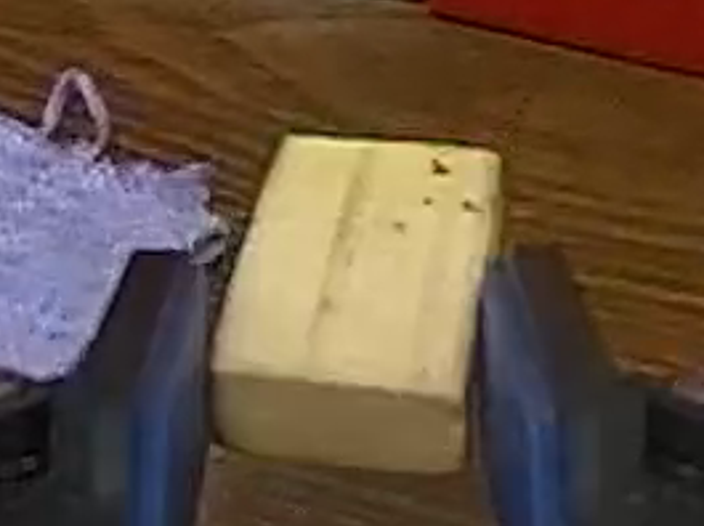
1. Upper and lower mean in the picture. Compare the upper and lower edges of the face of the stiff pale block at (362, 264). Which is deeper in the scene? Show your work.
Normal (right, down, forward): [-0.01, -0.72, -0.69]
Result: Upper
